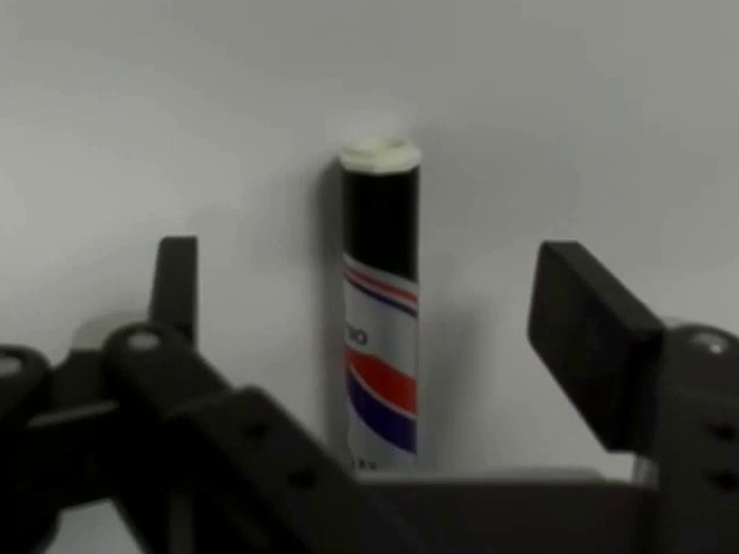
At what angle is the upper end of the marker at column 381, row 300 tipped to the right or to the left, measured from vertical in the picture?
To the right by 1 degree
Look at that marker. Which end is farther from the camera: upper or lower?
The lower end
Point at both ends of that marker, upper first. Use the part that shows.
column 383, row 137 and column 378, row 470
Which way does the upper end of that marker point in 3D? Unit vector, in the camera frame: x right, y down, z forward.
[0.02, -0.92, -0.39]
